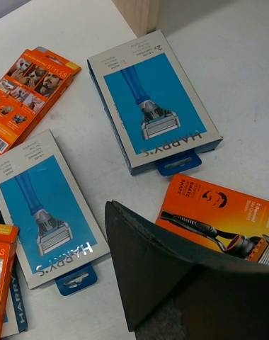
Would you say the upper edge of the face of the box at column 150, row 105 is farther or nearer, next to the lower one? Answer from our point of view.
Farther
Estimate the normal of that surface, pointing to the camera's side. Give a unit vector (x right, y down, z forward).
[0.03, -0.31, -0.95]
